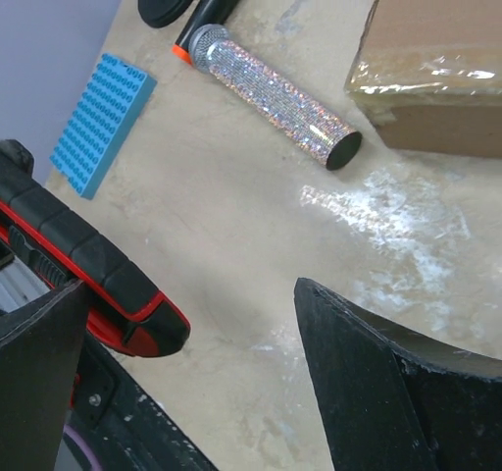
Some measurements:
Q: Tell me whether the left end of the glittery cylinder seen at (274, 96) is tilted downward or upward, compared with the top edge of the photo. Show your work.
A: Ends: left (194, 34); right (351, 158)
Result: up
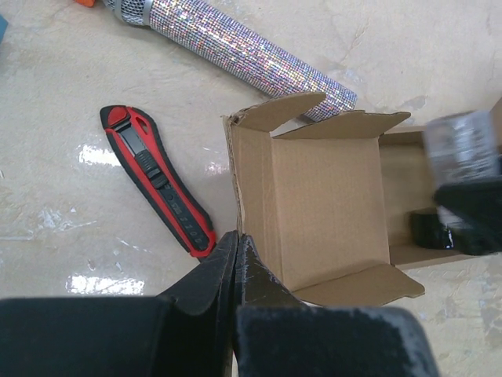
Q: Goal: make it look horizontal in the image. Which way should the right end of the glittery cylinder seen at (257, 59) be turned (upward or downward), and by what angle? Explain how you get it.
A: Ends: right (353, 107); left (150, 7)
Result: turn it 26 degrees up
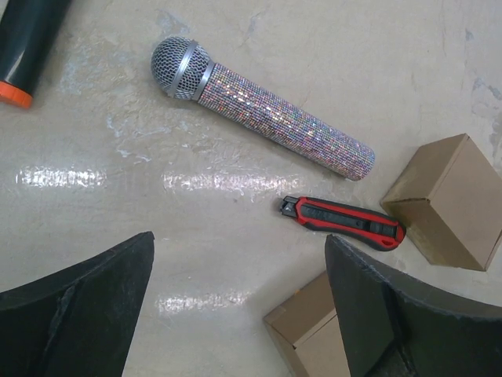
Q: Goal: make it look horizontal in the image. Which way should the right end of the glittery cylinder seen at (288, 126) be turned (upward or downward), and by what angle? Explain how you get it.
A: Ends: right (369, 171); left (207, 81)
Result: turn it 29 degrees up
